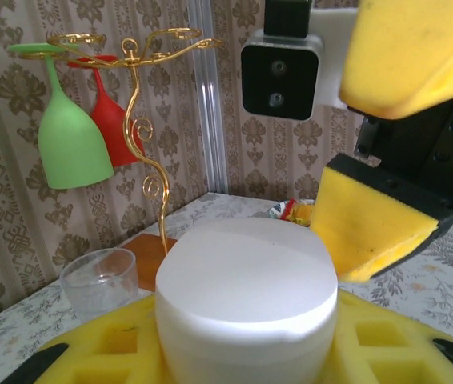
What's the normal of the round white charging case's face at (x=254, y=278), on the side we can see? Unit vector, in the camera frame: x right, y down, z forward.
[0.01, -0.94, -0.33]
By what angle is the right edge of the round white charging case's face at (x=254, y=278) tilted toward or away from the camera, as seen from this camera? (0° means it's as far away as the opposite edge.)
5° away from the camera
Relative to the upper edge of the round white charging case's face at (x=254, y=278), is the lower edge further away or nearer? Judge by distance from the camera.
nearer
